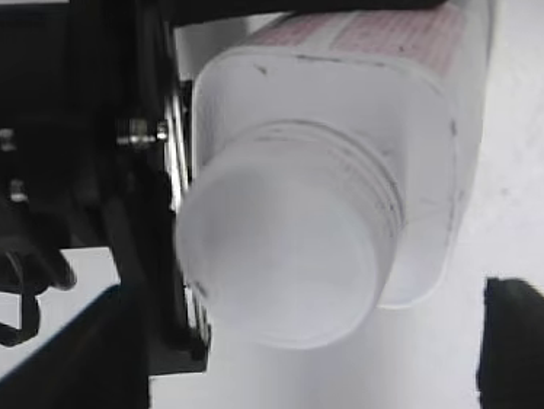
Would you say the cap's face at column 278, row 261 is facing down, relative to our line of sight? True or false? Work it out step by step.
Normal (right, down, forward): (-0.35, 0.37, -0.86)
Result: true
